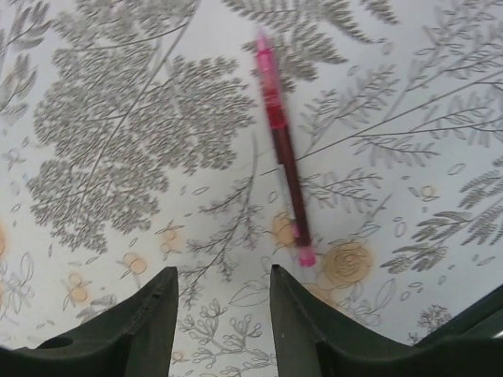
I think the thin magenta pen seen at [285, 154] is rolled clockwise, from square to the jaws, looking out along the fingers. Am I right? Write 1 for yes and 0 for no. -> 0
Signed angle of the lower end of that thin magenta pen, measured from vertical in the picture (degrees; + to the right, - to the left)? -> 13
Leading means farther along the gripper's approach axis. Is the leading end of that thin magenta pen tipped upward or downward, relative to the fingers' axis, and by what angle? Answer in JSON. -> {"direction": "up", "degrees": 62}
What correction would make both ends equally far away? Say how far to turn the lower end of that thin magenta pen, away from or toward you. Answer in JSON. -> {"turn": "toward", "degrees": 14}
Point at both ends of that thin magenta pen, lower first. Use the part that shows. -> [311, 266] and [257, 32]
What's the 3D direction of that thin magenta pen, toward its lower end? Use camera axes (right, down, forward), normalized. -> x=0.26, y=0.92, z=0.28
